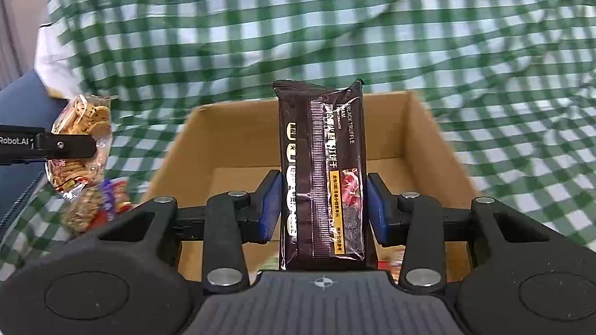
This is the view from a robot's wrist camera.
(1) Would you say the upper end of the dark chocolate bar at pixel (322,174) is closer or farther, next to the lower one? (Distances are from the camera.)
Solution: Farther.
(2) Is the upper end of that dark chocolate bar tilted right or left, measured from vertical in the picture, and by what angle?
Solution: Left by 3°.
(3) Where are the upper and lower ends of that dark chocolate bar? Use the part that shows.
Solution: (317,78) and (328,270)
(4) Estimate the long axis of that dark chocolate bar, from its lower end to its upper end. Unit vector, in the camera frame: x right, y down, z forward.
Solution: (-0.03, -0.97, 0.22)
